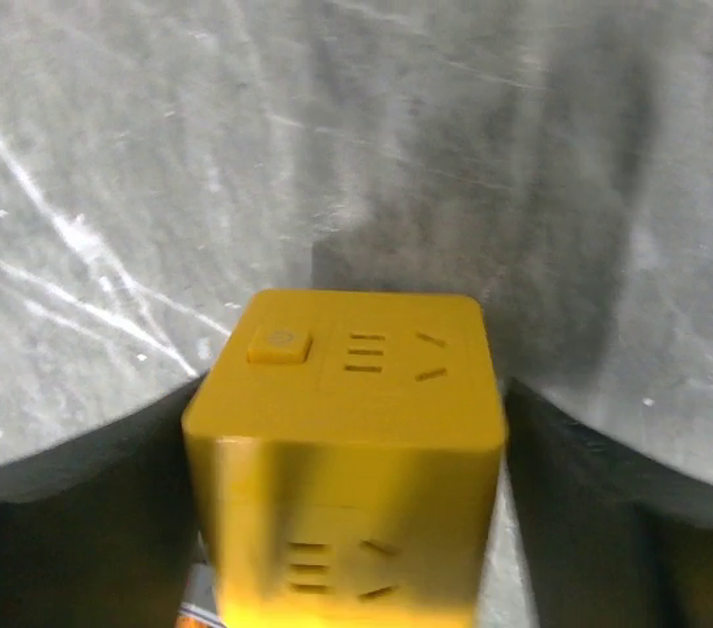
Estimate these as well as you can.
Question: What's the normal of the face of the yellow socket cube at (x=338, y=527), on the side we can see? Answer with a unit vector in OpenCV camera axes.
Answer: [-0.11, 0.43, -0.89]

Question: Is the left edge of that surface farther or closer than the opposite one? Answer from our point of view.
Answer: Farther.

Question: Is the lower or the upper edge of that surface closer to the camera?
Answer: Upper.

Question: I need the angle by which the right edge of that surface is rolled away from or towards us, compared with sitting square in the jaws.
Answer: Towards by 3°.

